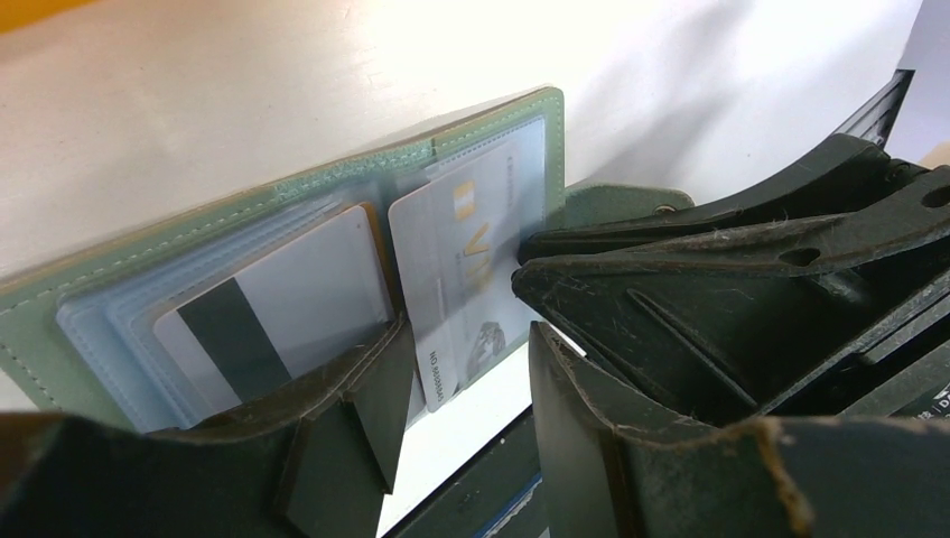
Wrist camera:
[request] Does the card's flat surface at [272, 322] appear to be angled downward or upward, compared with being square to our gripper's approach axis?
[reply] Upward
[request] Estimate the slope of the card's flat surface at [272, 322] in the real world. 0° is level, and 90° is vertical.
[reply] 2°
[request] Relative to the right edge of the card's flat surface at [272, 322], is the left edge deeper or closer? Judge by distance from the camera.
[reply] Closer
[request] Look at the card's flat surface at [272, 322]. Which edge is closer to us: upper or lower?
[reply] The upper edge
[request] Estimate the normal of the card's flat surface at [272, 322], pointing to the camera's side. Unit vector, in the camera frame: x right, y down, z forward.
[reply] (0.62, 0.39, -0.67)
